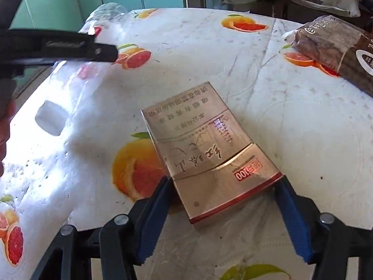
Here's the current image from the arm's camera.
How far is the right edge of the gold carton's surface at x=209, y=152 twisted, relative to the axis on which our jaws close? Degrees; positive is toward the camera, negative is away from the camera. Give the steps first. Normal (right, down, forward): x=-0.19, y=-0.54, z=-0.82
Line between the fingertips: x=0.98, y=0.01, z=-0.19
Result: 2
